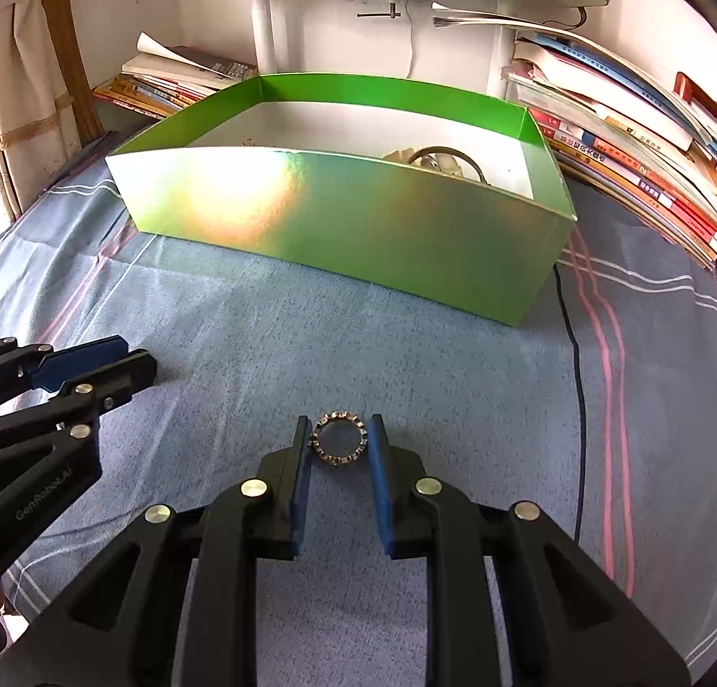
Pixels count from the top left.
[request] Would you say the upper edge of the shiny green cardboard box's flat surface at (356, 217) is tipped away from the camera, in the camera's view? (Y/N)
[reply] N
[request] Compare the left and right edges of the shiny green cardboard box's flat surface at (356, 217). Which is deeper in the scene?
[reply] the left edge
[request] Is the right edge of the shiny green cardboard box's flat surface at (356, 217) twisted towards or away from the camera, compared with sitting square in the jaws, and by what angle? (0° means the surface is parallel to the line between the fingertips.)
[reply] 21 degrees towards the camera
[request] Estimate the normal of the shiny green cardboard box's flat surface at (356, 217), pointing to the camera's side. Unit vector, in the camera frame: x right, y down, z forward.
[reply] x=-0.34, y=0.79, z=-0.50
